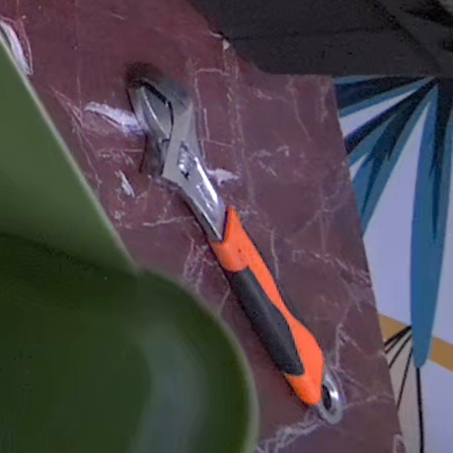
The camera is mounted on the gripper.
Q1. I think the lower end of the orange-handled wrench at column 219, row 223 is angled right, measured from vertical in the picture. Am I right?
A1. Yes.

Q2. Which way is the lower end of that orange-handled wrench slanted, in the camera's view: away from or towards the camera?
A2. Away.

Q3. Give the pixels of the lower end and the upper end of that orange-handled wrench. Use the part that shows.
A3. column 331, row 422 and column 132, row 70

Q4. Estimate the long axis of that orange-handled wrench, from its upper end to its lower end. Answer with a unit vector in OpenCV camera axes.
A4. x=0.33, y=0.79, z=0.52

